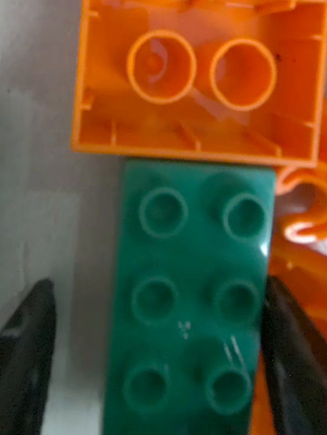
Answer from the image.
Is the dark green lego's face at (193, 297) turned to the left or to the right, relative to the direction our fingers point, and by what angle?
right by 2°
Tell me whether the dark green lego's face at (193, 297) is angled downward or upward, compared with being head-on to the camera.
down
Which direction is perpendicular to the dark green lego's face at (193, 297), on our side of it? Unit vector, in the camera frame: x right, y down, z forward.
x=0.07, y=0.34, z=-0.94
